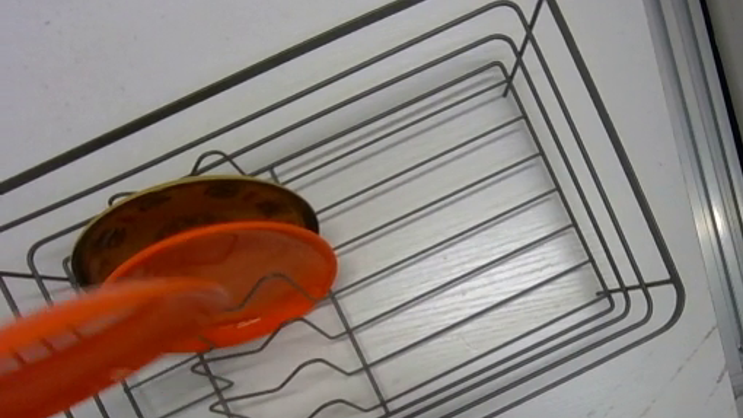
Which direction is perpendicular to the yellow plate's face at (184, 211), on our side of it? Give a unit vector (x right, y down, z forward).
x=0.26, y=0.70, z=-0.67

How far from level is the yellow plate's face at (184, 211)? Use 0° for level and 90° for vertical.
62°

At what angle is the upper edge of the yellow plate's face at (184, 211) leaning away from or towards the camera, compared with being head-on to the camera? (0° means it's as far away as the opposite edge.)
towards by 45°

